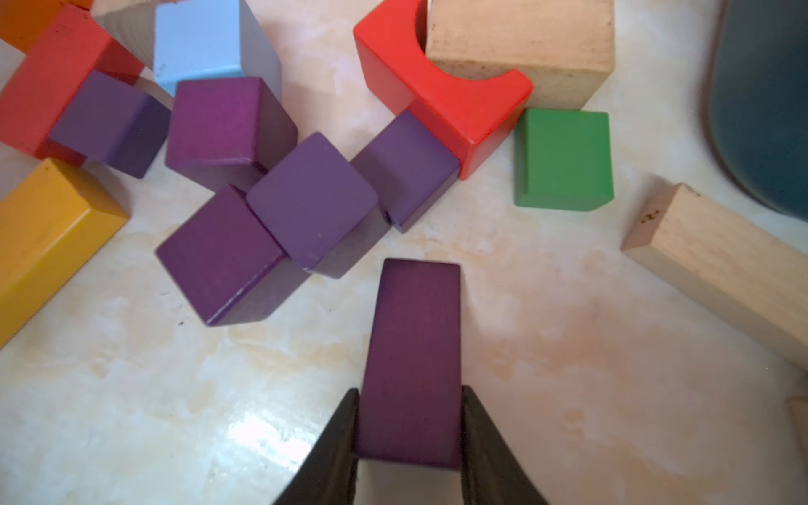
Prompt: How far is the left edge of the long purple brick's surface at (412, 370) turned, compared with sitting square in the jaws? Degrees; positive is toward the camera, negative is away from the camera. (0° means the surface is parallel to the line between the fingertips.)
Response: -1

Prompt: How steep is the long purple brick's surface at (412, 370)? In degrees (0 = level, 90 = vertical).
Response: 18 degrees

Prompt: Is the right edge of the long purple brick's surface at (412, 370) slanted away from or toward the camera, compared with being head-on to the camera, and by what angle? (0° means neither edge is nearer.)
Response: 0 degrees

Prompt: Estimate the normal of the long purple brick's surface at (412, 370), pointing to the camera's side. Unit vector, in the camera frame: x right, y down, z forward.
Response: [-0.02, -0.47, -0.88]

